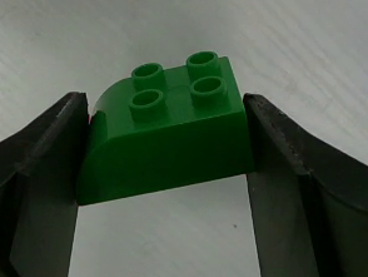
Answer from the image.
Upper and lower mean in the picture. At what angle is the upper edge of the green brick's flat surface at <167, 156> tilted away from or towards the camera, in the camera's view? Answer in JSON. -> {"direction": "towards", "degrees": 34}
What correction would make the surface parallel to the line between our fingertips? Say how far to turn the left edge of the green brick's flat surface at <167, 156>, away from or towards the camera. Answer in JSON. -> {"turn": "away", "degrees": 3}
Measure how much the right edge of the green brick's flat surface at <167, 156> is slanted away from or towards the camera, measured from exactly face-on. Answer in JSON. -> {"direction": "away", "degrees": 3}
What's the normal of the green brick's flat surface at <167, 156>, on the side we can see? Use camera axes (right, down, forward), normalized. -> [0.07, 0.53, -0.84]
